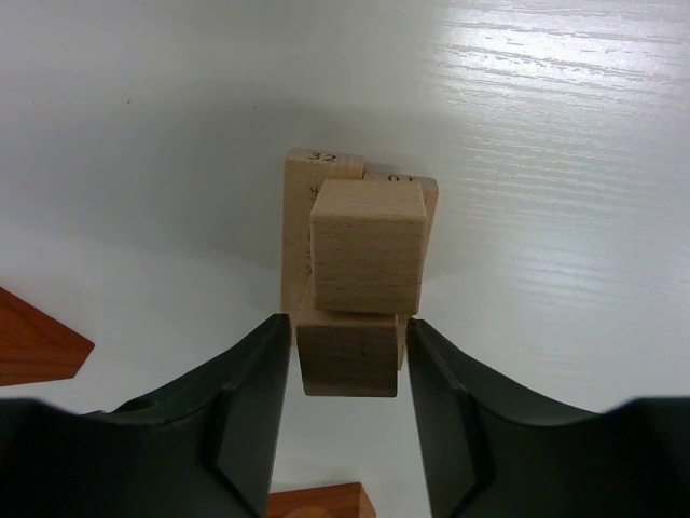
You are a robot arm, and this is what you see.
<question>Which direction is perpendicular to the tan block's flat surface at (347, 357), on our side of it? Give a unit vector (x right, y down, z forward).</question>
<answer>x=-0.08, y=0.50, z=-0.86</answer>
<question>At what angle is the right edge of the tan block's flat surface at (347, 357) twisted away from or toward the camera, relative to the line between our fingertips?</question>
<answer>Toward by 4 deg.</answer>
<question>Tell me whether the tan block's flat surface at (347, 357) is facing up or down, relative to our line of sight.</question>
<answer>Down.</answer>
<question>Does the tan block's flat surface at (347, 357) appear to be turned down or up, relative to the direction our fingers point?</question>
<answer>Up.</answer>
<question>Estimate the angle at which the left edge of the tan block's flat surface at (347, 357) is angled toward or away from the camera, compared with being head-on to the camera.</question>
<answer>Away by 6 deg.</answer>
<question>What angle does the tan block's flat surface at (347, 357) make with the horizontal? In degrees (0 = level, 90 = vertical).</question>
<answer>3 deg.</answer>
